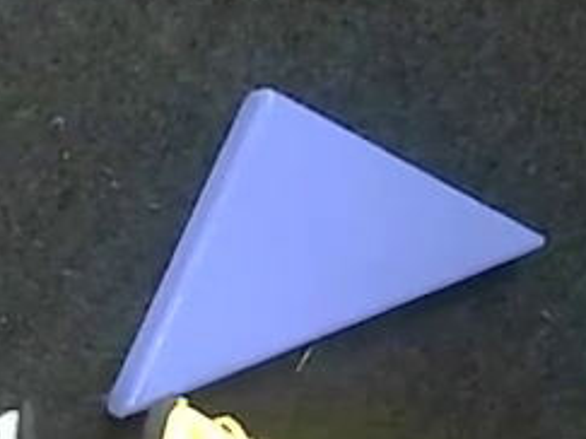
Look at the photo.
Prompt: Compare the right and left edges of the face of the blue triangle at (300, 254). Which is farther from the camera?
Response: right

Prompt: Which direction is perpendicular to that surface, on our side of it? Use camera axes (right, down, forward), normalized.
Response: (0.35, -0.02, -0.94)

